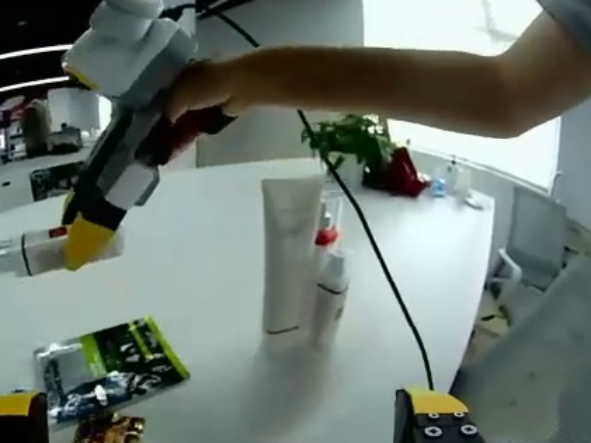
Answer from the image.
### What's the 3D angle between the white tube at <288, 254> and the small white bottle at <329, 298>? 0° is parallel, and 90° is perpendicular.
2 deg.

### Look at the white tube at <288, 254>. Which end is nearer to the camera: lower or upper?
The upper end.

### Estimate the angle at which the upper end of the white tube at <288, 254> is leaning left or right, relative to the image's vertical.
Right by 4 deg.

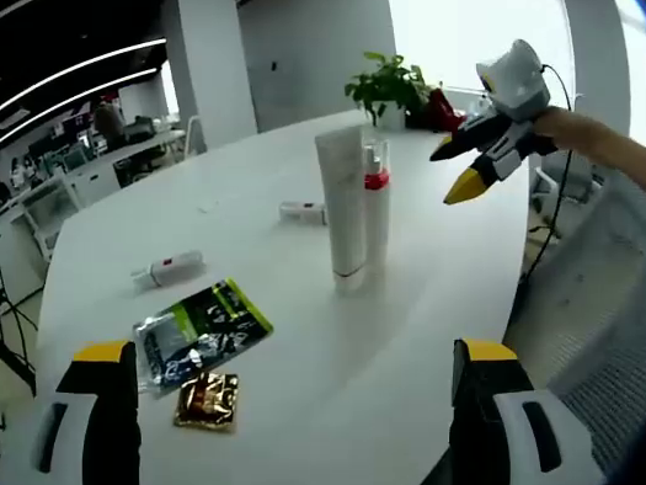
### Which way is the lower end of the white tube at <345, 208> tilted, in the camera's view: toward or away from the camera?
Away from the camera.

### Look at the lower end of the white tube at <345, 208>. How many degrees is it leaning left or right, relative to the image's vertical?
Right by 5 deg.

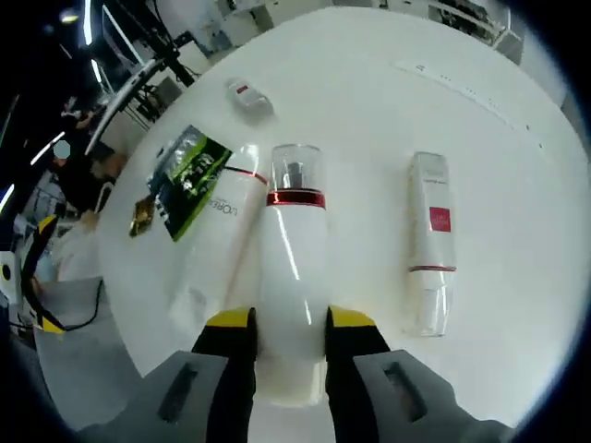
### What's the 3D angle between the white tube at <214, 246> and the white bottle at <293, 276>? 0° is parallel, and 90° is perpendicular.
26 deg.

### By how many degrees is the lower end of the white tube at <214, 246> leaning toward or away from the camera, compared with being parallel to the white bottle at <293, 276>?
Away from the camera by 22 deg.

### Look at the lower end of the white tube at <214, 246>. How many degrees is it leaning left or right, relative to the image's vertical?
Left by 20 deg.

